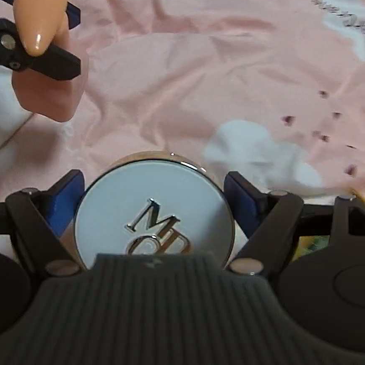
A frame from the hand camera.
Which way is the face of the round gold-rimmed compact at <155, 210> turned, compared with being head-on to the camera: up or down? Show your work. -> Normal (right, down, forward): x=0.08, y=0.13, z=-0.99
Result: Down
